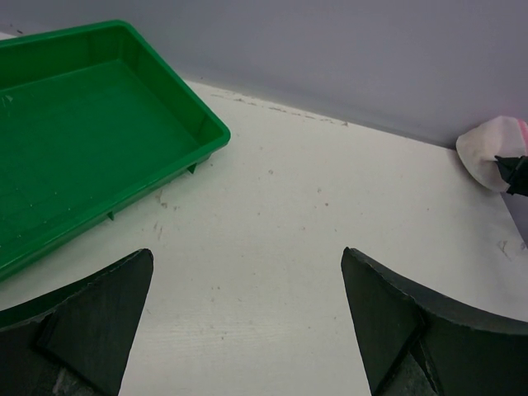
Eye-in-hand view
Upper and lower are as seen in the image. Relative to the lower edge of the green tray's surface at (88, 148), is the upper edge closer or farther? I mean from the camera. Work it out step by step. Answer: Normal (right, down, forward): (0.37, -0.46, -0.80)
Result: farther
